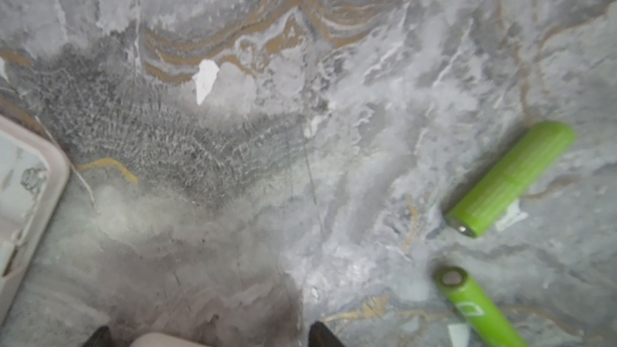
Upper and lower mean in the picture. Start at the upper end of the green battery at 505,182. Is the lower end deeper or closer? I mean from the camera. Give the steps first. Ends: lower 460,232; upper 559,122
Axis, upper to lower (right, down, forward): x=-0.64, y=0.73, z=-0.22
Result: Closer.
